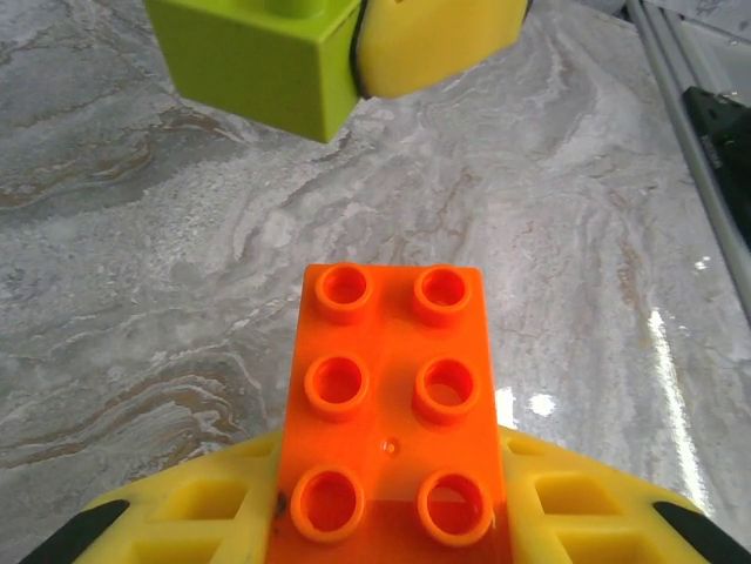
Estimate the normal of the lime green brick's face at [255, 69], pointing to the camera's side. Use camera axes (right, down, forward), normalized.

[-0.38, 0.75, -0.54]

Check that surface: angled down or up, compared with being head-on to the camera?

down

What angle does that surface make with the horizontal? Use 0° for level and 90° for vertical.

86°

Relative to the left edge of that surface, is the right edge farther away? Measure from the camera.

no

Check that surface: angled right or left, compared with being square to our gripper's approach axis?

left

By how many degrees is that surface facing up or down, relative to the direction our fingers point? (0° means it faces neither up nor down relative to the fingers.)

28° down

